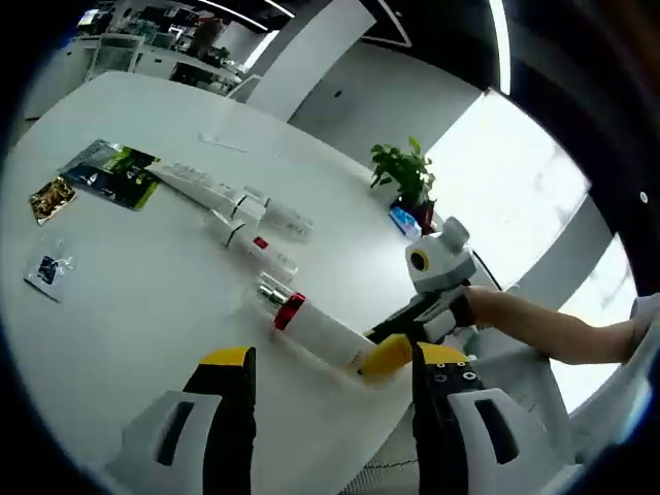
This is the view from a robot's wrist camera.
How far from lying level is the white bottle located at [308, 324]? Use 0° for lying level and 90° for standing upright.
8 degrees
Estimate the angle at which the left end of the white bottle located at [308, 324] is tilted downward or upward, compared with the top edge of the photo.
upward by 37 degrees
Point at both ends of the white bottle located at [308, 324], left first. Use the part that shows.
[255, 281] and [363, 362]
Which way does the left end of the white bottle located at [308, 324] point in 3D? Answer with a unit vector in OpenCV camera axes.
(-0.80, -0.59, 0.11)
